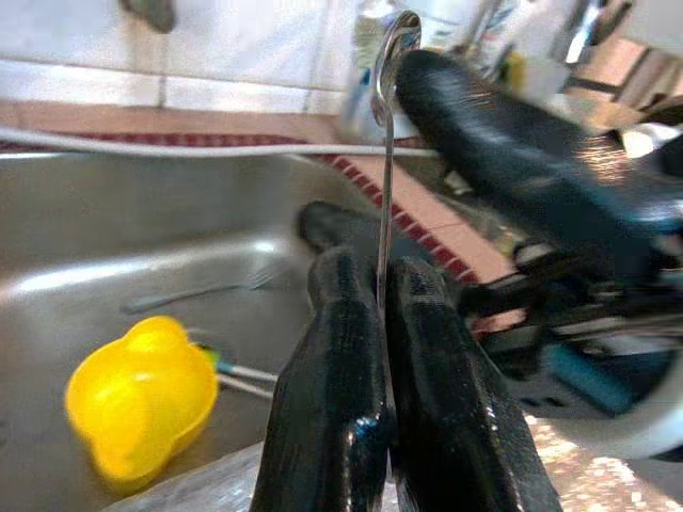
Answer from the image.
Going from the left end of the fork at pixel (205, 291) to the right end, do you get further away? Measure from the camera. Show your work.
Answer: Ends: right (281, 275); left (120, 308)
Axis, left to right (right, down, forward): (0.82, -0.16, 0.56)
Result: Yes.
